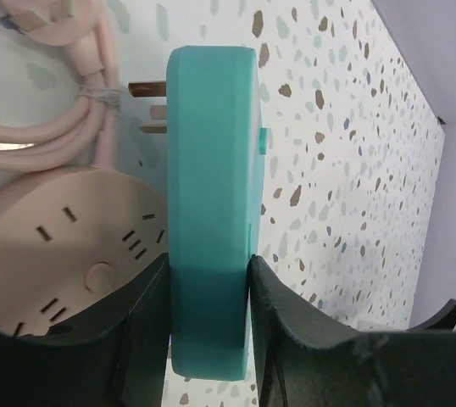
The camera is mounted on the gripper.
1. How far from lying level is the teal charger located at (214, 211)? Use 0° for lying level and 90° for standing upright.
1°
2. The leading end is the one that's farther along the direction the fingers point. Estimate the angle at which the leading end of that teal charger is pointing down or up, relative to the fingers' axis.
up by 52°
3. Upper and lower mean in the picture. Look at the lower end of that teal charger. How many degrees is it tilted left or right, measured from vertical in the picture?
left by 2°
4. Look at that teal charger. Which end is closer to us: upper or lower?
the upper end
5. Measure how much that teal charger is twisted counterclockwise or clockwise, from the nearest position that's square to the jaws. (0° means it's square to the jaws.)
clockwise by 3°
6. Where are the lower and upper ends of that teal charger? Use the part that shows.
(207, 380) and (220, 45)
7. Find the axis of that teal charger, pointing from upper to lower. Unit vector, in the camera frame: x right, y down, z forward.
[-0.05, 0.99, 0.16]
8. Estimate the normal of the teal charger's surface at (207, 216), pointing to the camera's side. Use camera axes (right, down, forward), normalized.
[-0.04, 0.16, -0.99]
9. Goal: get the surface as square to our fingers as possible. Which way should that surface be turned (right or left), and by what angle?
turn it right by 4°
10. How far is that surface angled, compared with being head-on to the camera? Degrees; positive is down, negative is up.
12
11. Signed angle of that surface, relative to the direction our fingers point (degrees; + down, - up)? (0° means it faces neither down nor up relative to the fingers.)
-38
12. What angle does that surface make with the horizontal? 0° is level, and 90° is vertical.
49°
